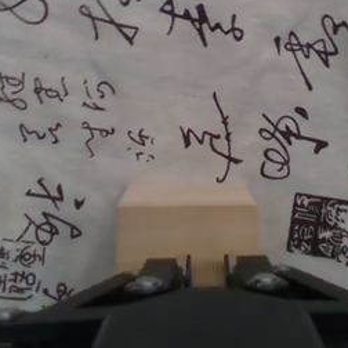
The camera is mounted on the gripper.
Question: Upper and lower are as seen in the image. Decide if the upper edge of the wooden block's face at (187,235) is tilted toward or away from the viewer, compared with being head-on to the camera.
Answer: Toward the viewer

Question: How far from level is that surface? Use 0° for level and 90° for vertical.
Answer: 5°

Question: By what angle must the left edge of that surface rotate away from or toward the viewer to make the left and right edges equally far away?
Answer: Turn it 1° toward the viewer

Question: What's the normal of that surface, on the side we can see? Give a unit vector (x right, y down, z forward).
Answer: (-0.04, 0.07, -1.00)

